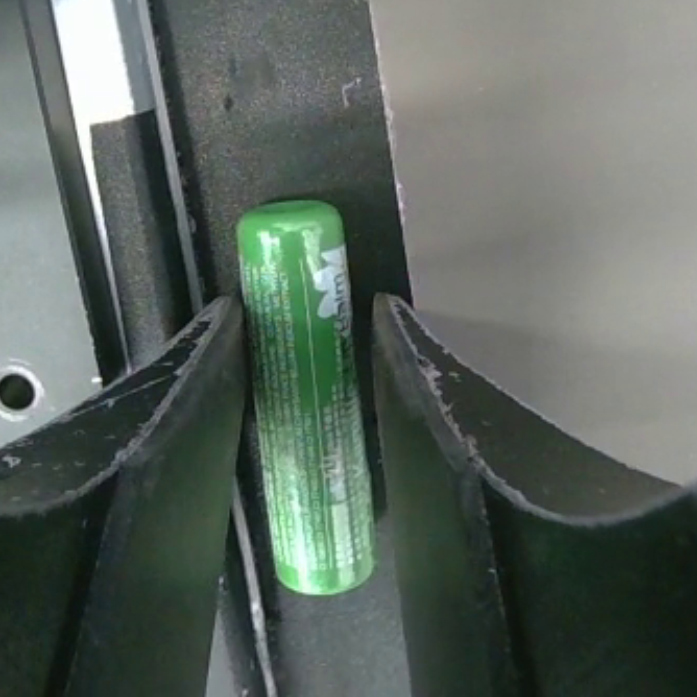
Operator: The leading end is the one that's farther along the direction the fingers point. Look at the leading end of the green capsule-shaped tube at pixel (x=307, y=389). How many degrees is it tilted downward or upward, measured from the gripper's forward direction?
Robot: up by 48°
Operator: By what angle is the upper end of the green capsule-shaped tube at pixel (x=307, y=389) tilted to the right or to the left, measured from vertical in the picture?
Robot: left by 5°
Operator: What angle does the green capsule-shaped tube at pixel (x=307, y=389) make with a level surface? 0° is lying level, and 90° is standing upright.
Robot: 2°
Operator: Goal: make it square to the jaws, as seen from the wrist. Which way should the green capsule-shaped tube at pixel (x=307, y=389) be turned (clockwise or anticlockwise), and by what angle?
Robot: turn it clockwise by 7°
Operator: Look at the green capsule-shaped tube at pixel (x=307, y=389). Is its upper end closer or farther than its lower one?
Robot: closer
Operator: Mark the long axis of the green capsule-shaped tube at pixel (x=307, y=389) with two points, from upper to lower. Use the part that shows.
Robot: (x=289, y=202) and (x=326, y=594)
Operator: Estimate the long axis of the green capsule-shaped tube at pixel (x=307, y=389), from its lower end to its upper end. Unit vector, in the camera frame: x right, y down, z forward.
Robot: [-0.08, -0.95, -0.31]
